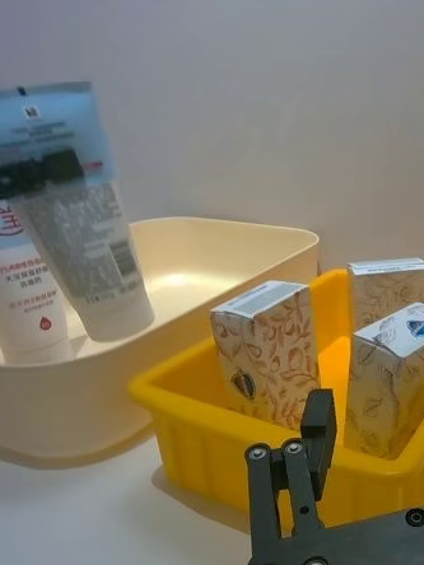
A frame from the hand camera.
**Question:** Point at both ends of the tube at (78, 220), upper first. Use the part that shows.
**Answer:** (29, 84) and (120, 338)

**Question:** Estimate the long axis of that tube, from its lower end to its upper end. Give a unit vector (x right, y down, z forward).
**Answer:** x=-0.19, y=-0.90, z=-0.39

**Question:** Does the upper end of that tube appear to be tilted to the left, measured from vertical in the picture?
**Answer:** yes

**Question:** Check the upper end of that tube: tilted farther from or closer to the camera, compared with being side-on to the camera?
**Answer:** closer

